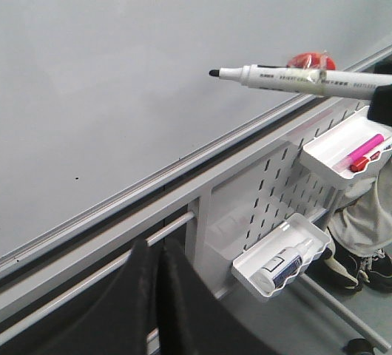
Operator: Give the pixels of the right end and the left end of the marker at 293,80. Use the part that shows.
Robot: 389,90 and 209,71
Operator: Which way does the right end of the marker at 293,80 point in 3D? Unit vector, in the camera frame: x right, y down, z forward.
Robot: [0.95, 0.21, -0.25]
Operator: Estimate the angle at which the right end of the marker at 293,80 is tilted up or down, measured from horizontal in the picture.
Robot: 6 degrees down.
